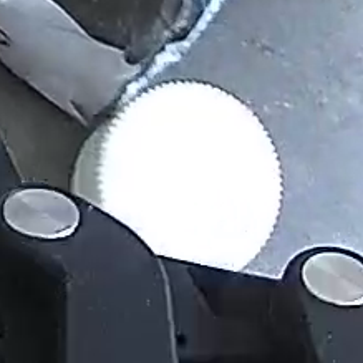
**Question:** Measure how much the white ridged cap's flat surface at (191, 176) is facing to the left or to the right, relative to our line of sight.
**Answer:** right by 30°

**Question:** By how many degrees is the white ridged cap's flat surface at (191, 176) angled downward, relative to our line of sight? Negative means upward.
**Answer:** -18

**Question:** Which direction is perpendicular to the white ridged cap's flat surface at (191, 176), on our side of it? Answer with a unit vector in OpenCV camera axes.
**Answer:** [0.47, -0.26, -0.84]

